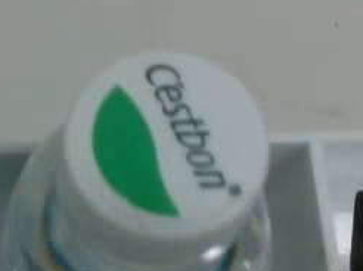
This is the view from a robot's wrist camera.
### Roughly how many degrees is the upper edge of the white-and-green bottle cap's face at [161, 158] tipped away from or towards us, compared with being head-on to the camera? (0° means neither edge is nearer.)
18° away from us

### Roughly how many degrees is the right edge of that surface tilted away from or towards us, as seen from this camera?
6° away from us

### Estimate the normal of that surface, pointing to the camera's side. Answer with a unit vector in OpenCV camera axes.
(0.12, -0.34, -0.93)

